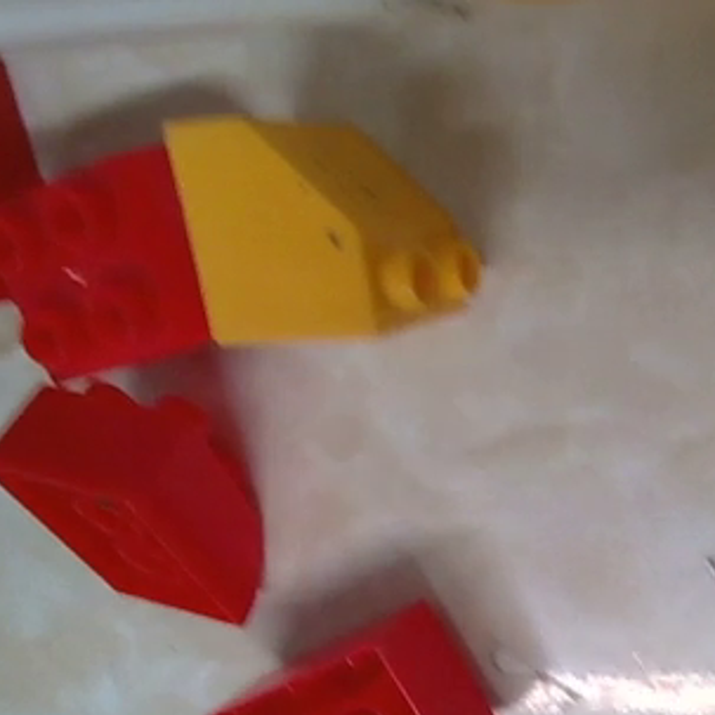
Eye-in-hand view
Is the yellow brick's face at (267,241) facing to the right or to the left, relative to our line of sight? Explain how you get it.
Normal (right, down, forward): [-0.52, 0.18, -0.84]
Result: left
